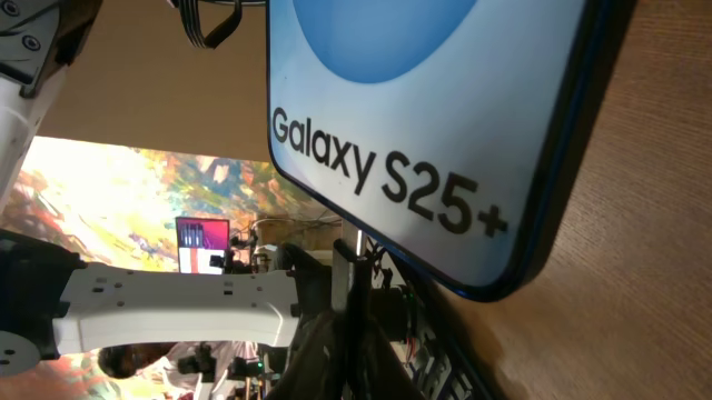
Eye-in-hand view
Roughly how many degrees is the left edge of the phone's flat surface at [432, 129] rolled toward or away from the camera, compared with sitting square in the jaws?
away from the camera by 51 degrees
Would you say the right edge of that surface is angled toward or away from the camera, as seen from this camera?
toward the camera
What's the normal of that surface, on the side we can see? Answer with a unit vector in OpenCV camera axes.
[-0.77, 0.15, -0.62]
